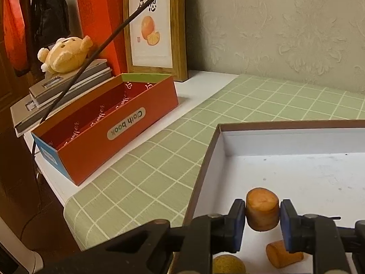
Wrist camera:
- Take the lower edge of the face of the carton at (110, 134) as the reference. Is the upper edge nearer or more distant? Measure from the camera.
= Nearer
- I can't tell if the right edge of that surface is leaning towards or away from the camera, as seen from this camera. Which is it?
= Away
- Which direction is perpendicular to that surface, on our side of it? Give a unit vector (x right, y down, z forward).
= x=0.74, y=0.17, z=-0.66
